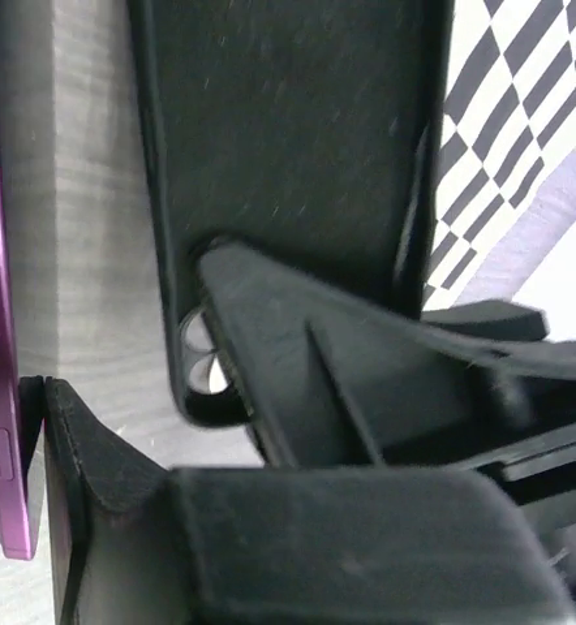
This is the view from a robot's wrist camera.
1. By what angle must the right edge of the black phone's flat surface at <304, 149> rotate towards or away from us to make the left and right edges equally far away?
turn it towards us by 35 deg
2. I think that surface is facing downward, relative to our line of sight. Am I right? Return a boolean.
true
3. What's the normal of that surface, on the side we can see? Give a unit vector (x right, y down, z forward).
(0.54, 0.35, -0.76)
